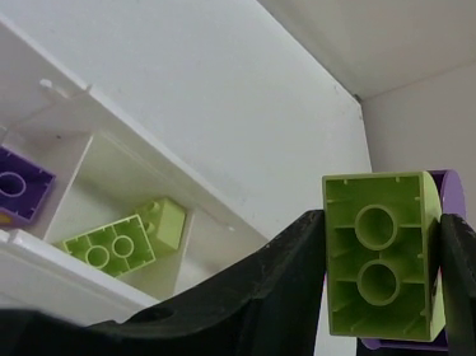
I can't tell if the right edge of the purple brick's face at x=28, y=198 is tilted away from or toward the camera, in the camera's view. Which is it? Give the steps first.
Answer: Normal (right, down, forward): (0.64, -0.37, -0.67)
Result: Away.
